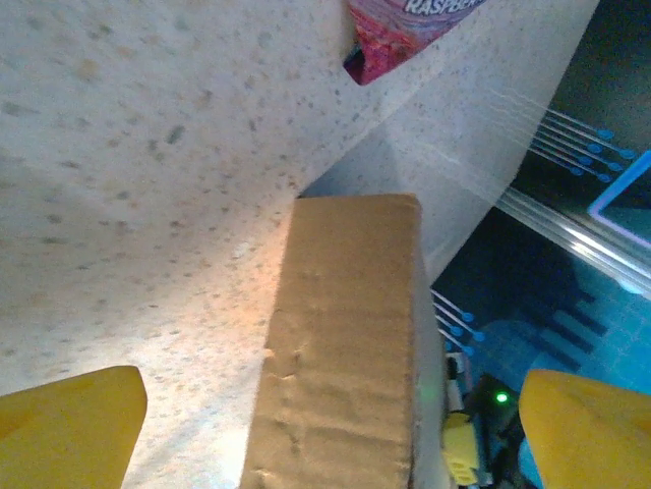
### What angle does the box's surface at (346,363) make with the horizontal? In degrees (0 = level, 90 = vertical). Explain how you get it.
Normal (right, down, forward): [-0.32, -0.41, -0.86]
Up: [0.74, 0.57, -0.36]
Result: 81 deg

